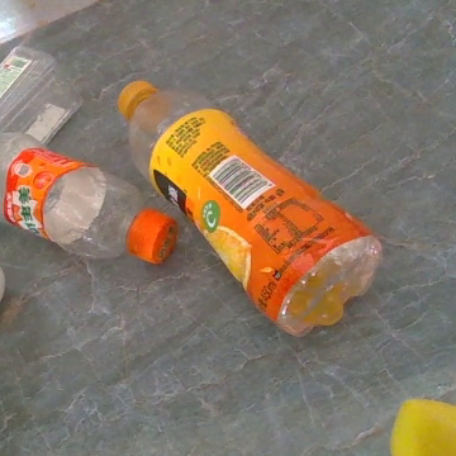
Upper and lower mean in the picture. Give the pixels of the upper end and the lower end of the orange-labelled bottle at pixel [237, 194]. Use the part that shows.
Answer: [128, 83] and [350, 310]
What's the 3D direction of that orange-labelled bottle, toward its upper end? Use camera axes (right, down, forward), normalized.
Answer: x=-0.54, y=-0.62, z=0.57
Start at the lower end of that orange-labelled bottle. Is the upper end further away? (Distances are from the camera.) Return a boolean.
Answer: True
